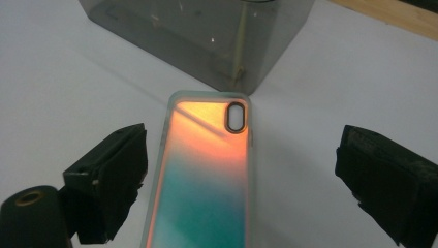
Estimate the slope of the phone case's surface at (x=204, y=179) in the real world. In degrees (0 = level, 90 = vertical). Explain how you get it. Normal (right, down, forward): (0.03, -0.47, -0.88)
Up: (0.03, -0.47, -0.88)
Result: 0°
